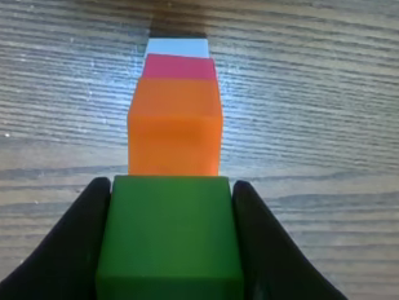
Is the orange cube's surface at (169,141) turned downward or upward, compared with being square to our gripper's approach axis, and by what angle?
up by 10 degrees
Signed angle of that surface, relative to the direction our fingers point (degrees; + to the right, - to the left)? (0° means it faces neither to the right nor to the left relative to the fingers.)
-2
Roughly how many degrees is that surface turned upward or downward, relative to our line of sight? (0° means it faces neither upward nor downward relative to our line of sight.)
down by 27 degrees
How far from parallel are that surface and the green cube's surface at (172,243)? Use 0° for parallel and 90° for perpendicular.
79 degrees
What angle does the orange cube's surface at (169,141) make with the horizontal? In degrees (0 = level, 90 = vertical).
4 degrees
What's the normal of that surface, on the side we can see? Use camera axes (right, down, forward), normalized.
[0.02, 0.47, -0.88]
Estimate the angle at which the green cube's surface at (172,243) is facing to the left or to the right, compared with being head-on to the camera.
right by 4 degrees
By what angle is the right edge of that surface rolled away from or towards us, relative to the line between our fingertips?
away by 1 degree
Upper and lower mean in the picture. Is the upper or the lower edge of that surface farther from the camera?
upper
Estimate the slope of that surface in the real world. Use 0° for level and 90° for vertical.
82 degrees
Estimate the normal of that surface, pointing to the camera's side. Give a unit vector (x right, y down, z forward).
[0.08, -0.77, -0.64]
